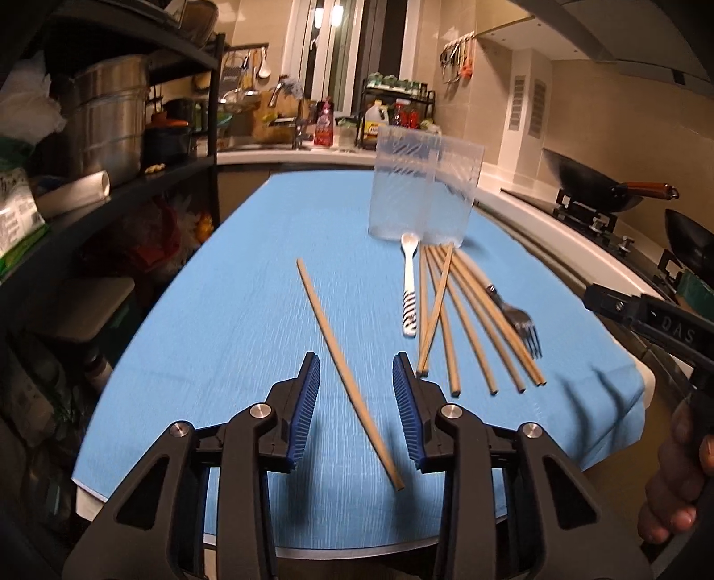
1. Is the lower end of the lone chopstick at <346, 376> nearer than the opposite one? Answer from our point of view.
yes
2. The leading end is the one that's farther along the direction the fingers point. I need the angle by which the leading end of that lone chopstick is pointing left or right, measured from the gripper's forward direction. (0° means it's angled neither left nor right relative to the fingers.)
left by 21°
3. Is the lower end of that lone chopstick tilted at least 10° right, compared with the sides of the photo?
yes
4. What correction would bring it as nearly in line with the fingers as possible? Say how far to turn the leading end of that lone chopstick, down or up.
turn it down by 19°
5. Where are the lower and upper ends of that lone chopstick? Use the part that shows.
<400, 490> and <297, 258>
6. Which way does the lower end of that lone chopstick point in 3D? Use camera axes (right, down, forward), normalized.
x=0.35, y=0.53, z=-0.78
